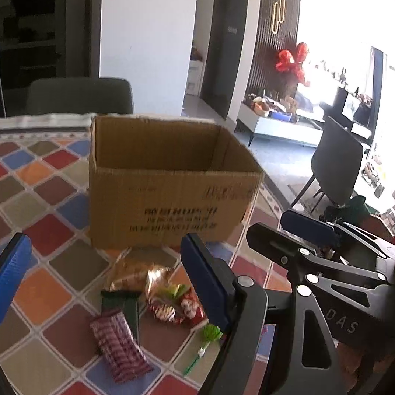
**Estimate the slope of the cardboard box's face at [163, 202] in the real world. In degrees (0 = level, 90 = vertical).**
89 deg

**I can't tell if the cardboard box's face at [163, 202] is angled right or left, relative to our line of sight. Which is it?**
right

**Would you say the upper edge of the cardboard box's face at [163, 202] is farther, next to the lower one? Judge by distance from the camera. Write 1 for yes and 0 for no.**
0

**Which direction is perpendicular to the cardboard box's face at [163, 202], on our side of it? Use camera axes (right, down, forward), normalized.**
(0.30, 0.70, -0.65)

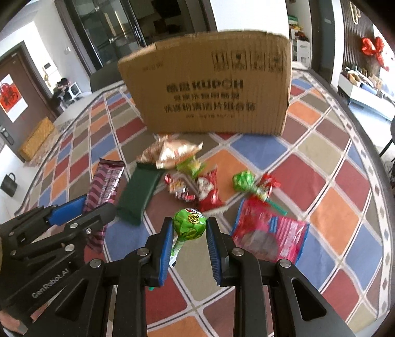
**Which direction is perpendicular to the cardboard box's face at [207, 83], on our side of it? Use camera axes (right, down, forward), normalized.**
(-0.22, 0.81, -0.54)

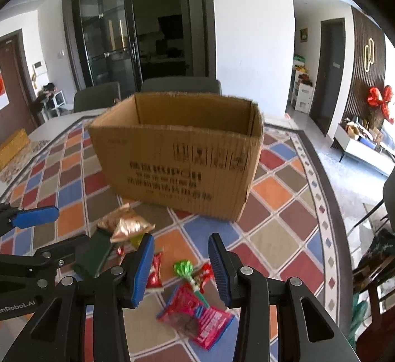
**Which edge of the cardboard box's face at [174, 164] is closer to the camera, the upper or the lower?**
the upper edge

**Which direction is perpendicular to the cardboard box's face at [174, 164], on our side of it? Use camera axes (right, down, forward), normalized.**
(-0.26, 0.69, -0.68)

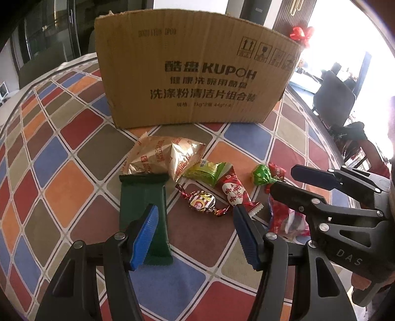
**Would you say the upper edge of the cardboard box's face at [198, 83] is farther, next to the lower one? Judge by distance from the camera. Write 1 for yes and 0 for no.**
0

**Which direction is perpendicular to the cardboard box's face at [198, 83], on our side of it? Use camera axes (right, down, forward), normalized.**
(0.19, 0.86, -0.47)

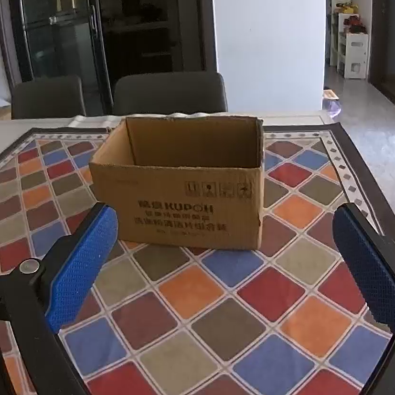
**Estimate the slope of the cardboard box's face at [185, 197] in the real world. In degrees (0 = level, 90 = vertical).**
89 deg

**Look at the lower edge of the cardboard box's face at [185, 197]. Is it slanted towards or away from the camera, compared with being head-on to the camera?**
away from the camera

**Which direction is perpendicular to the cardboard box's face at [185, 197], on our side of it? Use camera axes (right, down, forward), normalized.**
(-0.18, 0.65, -0.74)

